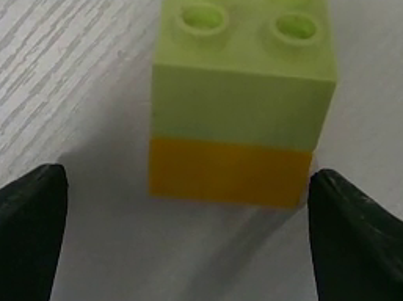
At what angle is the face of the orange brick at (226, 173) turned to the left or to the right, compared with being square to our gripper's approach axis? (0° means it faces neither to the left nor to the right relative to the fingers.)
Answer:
7° left
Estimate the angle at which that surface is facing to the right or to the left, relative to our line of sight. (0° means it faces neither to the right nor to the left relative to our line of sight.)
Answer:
8° left
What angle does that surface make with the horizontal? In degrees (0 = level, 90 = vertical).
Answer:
37°
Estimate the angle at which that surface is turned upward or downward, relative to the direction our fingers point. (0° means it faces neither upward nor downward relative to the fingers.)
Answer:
7° up
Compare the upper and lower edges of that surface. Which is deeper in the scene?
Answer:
Lower
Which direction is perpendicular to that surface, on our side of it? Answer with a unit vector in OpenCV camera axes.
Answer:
[-0.12, 0.72, -0.68]
